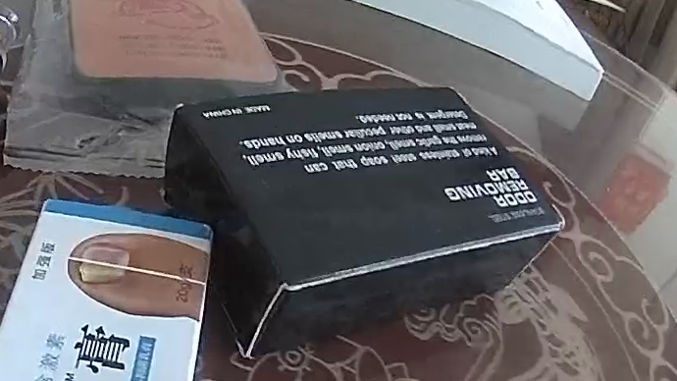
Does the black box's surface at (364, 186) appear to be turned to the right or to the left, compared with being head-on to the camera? right
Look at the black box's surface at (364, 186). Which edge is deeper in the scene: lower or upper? upper
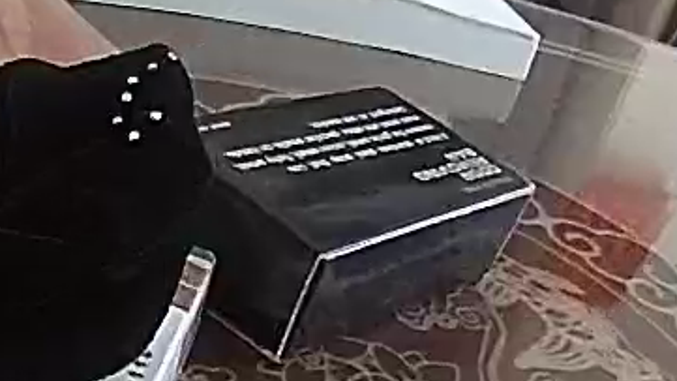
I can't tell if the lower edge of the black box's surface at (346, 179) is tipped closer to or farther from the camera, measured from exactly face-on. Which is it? closer
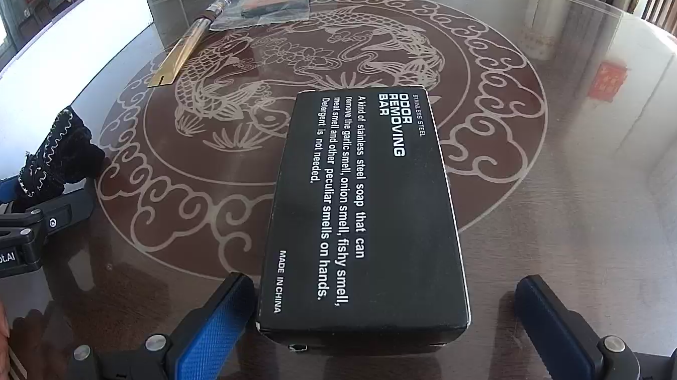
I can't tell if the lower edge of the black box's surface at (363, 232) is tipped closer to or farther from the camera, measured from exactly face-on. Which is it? closer
